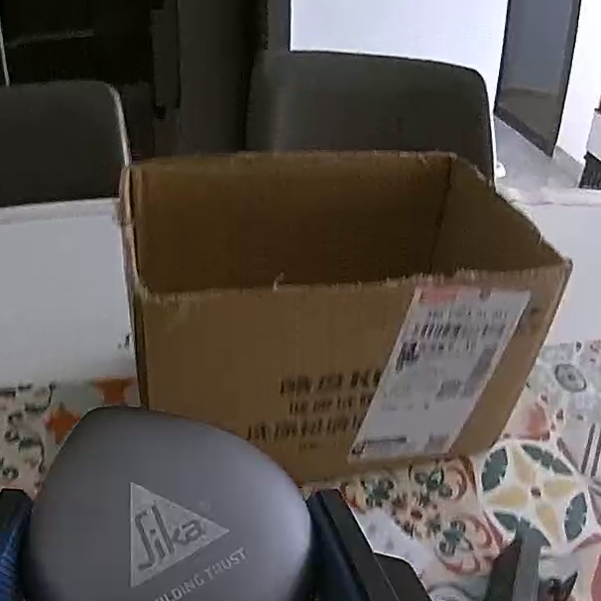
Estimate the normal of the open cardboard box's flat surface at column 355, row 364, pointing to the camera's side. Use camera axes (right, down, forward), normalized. [0.23, 0.58, -0.78]
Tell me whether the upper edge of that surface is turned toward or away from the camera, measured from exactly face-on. toward
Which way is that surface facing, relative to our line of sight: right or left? right
